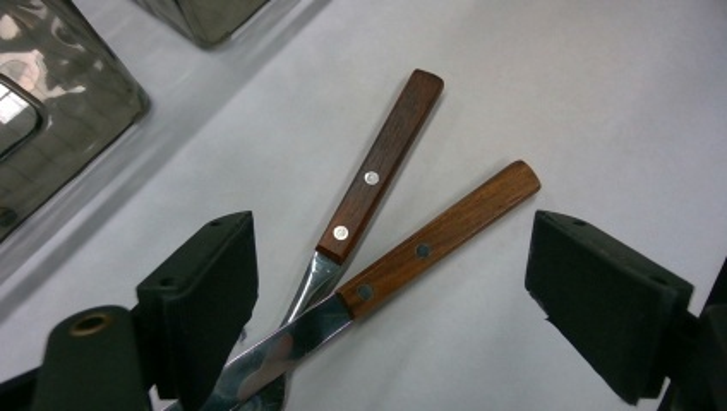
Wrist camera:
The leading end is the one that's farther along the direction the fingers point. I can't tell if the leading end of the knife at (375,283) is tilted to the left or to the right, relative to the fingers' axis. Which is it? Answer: To the right.
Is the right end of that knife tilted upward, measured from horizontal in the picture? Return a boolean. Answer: True
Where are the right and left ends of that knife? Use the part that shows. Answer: (530,169) and (202,408)
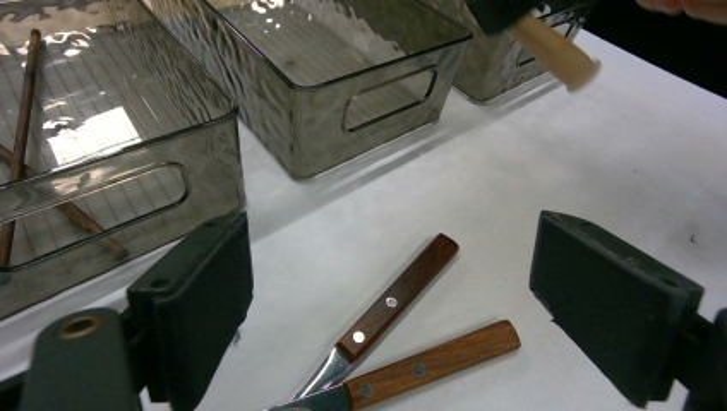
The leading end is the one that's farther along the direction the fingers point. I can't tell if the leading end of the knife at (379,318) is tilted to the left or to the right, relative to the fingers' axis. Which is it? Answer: To the right.
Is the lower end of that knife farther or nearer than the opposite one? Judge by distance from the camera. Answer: Nearer.
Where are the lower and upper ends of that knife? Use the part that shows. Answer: (300,405) and (451,238)
